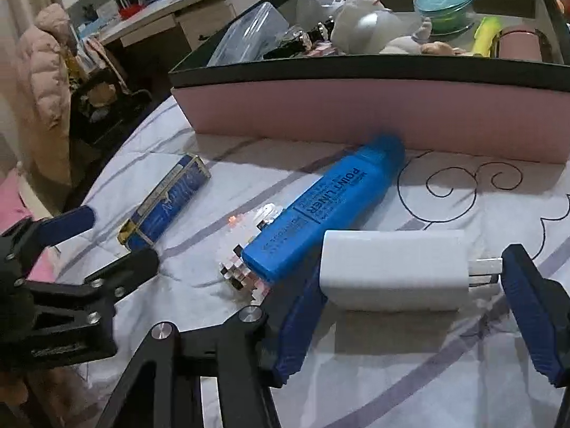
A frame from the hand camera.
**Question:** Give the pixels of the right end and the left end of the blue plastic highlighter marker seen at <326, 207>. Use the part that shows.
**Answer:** <402, 143> and <252, 271>

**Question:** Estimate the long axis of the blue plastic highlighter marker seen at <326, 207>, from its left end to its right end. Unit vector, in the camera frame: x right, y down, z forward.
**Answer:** [0.72, -0.57, 0.40]

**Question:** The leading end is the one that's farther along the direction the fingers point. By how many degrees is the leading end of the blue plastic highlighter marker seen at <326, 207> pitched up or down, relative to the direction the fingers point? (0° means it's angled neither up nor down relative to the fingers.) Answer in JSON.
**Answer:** {"direction": "up", "degrees": 19}

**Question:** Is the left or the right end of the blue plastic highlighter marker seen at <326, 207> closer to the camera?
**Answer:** Left

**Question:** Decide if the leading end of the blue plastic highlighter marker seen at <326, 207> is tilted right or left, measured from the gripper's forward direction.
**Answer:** Right

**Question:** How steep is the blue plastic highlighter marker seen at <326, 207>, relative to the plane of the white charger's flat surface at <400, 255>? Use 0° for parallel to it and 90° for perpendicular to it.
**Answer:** 20°

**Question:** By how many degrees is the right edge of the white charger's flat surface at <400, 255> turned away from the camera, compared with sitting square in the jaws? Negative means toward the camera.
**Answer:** -2

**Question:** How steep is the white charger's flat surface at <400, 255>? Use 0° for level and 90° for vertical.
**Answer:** 10°

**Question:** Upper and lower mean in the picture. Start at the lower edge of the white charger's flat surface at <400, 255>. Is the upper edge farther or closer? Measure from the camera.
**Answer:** Farther

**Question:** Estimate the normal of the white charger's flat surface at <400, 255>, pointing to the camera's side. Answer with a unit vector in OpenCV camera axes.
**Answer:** [-0.36, -0.43, -0.83]

